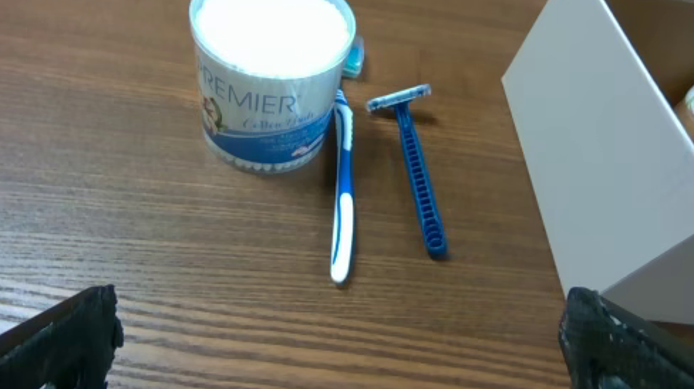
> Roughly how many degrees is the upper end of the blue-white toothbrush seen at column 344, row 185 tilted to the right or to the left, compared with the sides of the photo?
1 deg right
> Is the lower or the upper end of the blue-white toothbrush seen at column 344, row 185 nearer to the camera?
lower
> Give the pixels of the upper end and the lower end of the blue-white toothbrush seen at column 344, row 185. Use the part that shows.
column 344, row 90 and column 343, row 284
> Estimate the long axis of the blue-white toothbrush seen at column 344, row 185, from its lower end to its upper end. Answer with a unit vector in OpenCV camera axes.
x=0.00, y=-0.85, z=0.53
